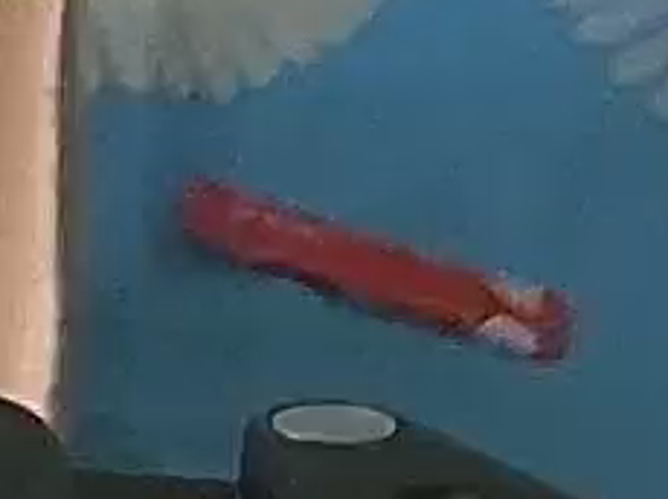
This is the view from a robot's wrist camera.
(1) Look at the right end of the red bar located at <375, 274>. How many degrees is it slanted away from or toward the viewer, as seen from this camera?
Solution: away by 5 degrees
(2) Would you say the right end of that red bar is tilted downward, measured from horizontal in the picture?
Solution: yes
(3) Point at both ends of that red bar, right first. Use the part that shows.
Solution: <572, 338> and <178, 208>
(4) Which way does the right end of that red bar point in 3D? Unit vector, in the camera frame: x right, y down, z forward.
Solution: (0.94, 0.32, 0.06)
